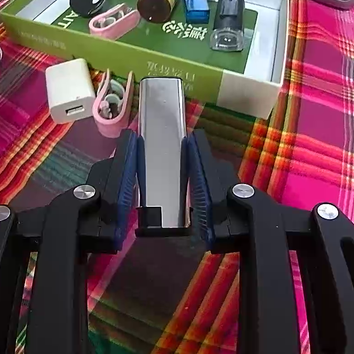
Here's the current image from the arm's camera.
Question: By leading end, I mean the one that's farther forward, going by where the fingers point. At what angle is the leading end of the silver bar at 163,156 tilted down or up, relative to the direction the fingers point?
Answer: Up by 32°.

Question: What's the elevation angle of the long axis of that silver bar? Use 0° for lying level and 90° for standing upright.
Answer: 2°.

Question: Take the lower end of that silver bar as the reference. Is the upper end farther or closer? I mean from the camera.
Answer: Farther.

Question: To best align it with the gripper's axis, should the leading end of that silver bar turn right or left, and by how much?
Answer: Turn it right by 2°.

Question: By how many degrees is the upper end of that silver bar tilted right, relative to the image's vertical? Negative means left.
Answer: -2

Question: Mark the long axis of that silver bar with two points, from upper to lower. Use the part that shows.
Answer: 160,77 and 166,234

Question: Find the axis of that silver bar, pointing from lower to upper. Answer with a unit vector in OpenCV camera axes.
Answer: x=-0.06, y=-0.93, z=0.35

